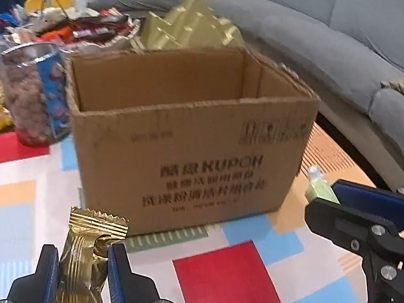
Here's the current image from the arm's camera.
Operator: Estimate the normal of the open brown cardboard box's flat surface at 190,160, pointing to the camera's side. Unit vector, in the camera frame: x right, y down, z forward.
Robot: (0.36, 0.60, -0.72)
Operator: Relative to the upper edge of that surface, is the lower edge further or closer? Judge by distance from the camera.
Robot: Further
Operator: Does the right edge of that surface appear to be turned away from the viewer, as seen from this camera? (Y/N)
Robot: Y
